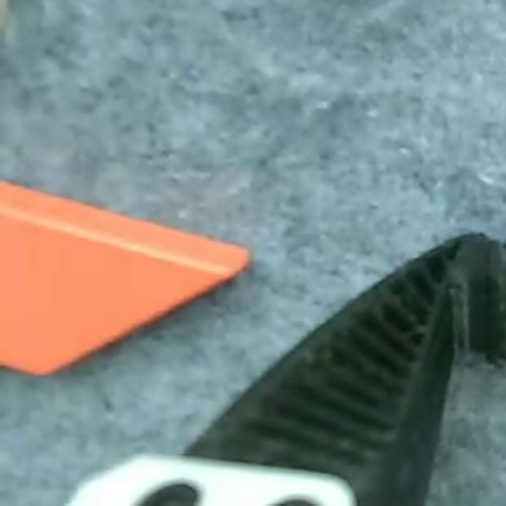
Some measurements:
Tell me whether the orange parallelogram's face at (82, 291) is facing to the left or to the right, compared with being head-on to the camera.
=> To the left
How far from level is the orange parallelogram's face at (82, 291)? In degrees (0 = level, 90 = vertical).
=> 1°
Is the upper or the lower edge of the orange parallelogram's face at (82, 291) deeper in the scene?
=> The lower edge
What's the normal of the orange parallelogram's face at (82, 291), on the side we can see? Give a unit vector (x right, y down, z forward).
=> x=-0.33, y=0.35, z=-0.88
